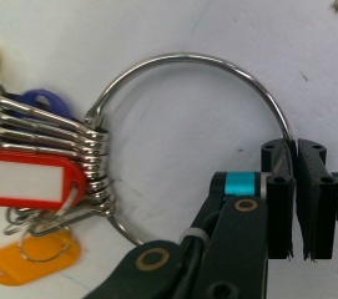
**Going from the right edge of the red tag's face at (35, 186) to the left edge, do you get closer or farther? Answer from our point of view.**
Farther.

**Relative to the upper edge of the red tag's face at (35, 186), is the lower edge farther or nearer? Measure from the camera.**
Farther.

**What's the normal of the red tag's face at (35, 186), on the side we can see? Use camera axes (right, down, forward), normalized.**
(-0.17, 0.19, -0.97)

